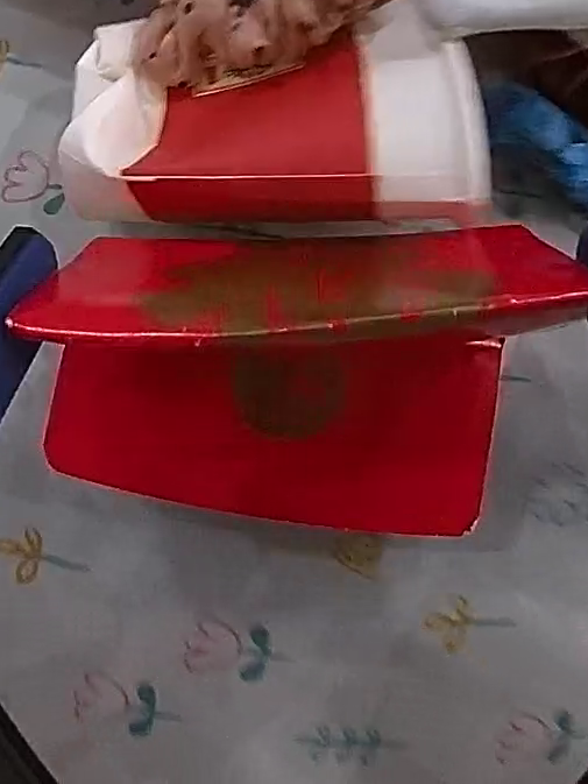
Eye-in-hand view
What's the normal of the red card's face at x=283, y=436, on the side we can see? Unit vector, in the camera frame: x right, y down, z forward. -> (-0.02, 0.14, -0.99)
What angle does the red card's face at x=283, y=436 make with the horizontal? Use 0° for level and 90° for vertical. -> 15 degrees
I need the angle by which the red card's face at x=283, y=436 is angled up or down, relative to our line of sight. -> down by 12 degrees
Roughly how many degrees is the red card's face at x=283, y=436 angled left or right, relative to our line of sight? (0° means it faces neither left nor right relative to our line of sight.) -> left by 2 degrees
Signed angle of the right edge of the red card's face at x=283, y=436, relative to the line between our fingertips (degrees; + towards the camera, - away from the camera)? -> 0
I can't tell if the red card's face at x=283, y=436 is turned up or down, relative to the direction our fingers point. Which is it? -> up
